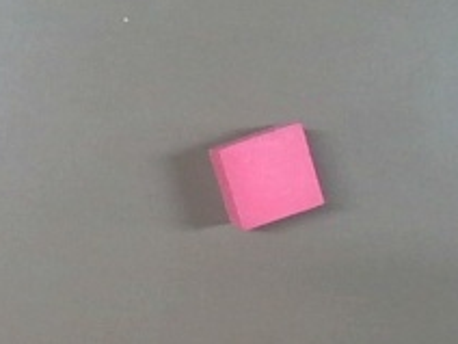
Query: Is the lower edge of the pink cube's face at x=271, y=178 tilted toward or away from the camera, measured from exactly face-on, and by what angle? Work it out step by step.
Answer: Normal (right, down, forward): [0.10, 0.02, -0.99]
Result: away by 2 degrees
